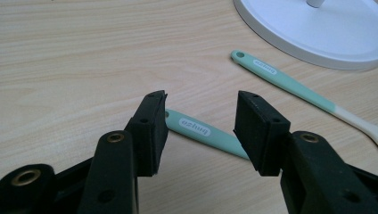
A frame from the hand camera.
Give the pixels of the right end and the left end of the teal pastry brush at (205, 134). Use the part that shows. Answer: (250, 155) and (163, 114)
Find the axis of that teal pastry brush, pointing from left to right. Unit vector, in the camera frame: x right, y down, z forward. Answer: (0.91, 0.41, -0.08)
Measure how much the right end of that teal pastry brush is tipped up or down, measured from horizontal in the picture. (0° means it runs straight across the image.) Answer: Down by 25 degrees.
